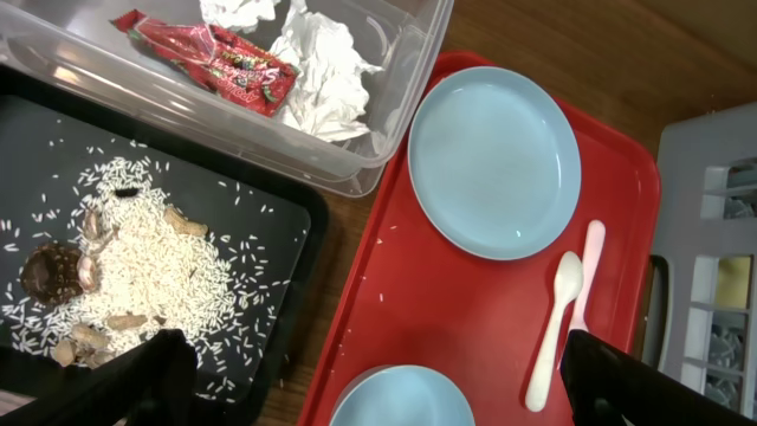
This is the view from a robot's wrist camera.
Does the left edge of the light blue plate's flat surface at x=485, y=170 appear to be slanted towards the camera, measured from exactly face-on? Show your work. Normal (right, down, forward): [0.26, -0.11, -0.96]
Result: yes
